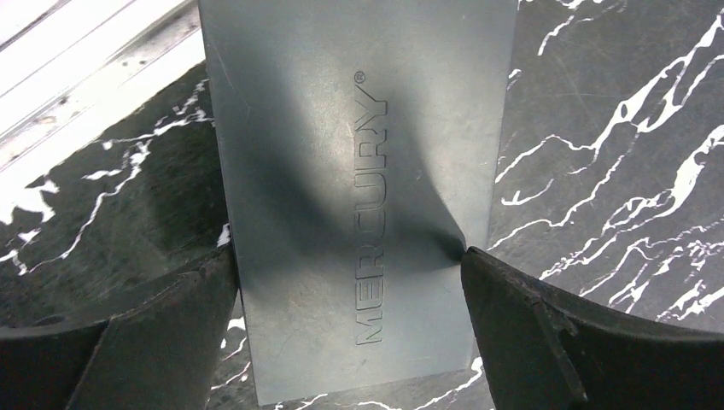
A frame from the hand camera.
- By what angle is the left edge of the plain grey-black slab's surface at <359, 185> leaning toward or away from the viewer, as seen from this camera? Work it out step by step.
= Normal (right, down, forward): x=0.21, y=0.33, z=-0.92
Result: Toward the viewer by 12°.
